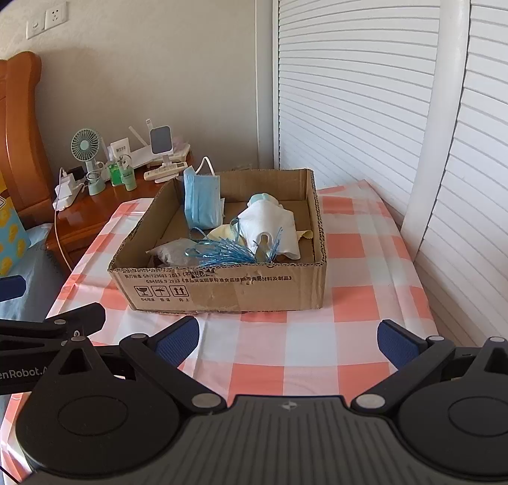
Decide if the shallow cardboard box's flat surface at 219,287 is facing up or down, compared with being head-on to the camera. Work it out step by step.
Normal (right, down, forward): [-0.06, 0.63, -0.78]
Result: down
